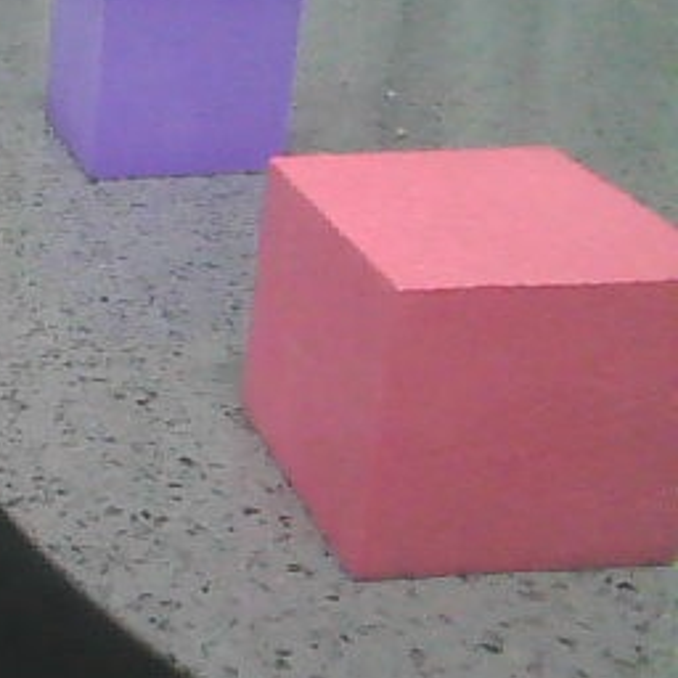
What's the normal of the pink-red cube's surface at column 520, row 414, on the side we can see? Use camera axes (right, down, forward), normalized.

(0.36, 0.49, -0.80)

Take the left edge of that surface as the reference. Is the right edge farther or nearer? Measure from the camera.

Farther.

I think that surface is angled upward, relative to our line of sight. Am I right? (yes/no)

No.

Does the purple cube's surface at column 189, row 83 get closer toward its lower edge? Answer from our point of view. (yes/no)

No.

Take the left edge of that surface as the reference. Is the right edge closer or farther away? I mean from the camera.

Farther away.

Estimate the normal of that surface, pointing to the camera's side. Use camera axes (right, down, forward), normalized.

(0.40, 0.49, -0.77)

